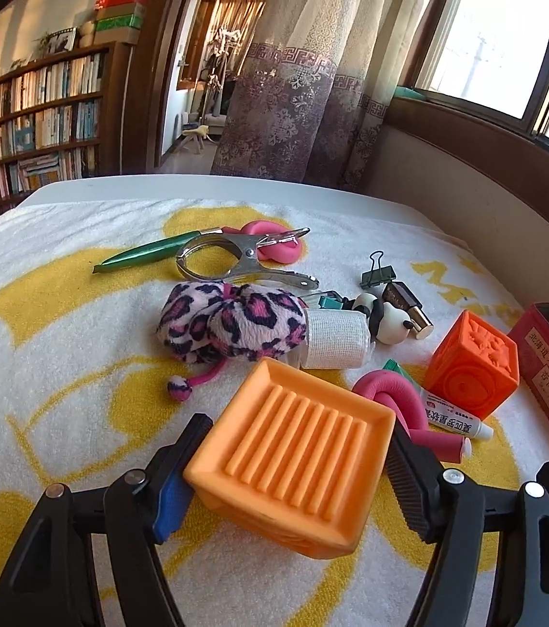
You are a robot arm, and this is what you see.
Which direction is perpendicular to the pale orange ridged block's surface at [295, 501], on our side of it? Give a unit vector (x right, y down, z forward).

[0.08, -0.77, -0.63]

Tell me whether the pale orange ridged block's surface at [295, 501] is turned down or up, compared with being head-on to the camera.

Up.

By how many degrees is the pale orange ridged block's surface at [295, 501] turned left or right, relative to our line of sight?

8° right.

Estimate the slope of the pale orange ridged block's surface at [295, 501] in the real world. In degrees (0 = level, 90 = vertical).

5°.

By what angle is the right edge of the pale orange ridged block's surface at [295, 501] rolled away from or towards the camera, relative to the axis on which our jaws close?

7° away.

